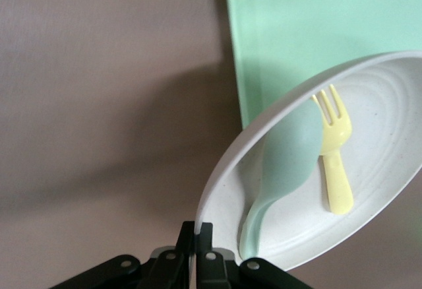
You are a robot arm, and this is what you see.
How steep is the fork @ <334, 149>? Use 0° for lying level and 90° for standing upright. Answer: 2°
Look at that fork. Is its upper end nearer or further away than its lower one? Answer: Nearer
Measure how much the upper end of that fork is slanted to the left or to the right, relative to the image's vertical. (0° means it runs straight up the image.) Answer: 4° left
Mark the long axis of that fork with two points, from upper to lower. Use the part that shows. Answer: <330, 84> and <338, 214>
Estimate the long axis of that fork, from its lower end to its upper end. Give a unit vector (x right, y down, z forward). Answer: (-0.32, -0.78, -0.54)
